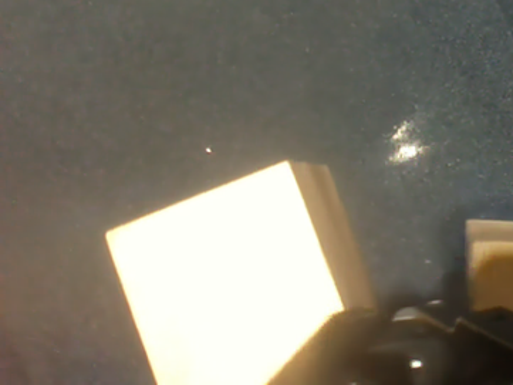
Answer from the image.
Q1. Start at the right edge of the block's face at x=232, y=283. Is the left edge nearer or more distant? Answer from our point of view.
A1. More distant

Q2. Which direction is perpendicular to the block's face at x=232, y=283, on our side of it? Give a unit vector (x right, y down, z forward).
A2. (-0.31, 0.00, -0.95)

